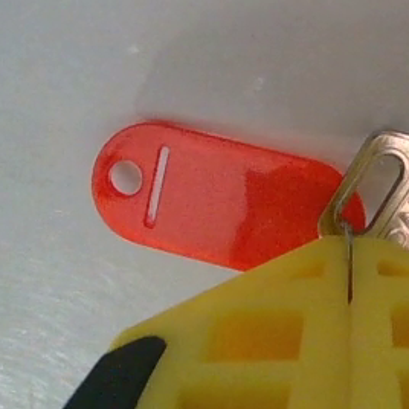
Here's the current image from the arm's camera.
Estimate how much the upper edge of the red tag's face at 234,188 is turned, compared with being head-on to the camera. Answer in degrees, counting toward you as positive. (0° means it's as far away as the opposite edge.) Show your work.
Normal (right, down, forward): [-0.26, 0.41, -0.88]
Result: 23
